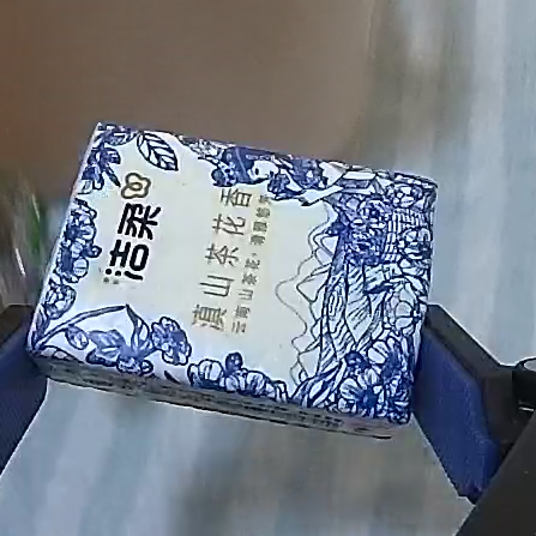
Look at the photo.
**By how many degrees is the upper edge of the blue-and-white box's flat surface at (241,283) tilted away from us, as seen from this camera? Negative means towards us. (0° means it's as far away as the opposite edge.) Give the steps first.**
Normal (right, down, forward): [0.03, -0.36, -0.93]
Result: 20

